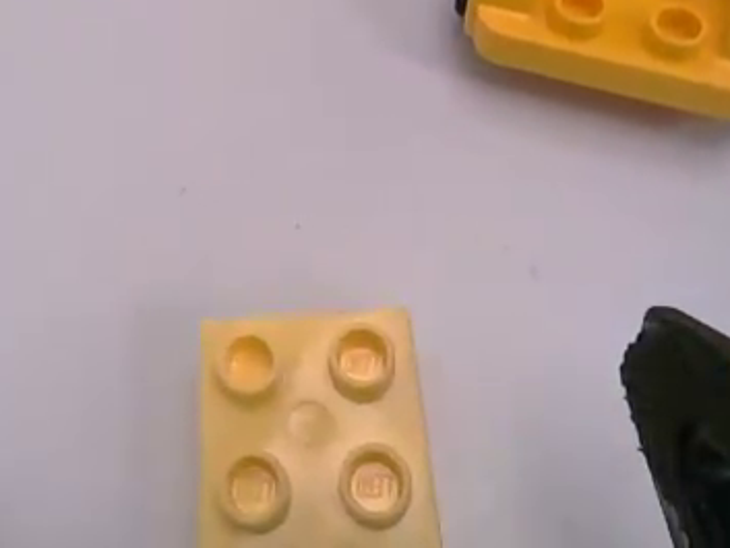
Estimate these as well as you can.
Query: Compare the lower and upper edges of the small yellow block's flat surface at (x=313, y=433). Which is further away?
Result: the upper edge
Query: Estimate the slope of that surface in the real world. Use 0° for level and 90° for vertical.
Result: 1 deg
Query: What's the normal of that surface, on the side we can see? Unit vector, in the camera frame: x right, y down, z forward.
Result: [0.03, -0.37, -0.93]
